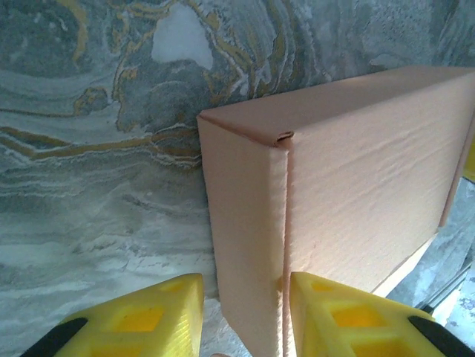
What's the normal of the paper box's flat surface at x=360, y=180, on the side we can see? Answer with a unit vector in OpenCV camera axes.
[0.59, 0.32, -0.74]
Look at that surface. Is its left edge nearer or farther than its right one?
nearer
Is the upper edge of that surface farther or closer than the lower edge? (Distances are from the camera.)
closer
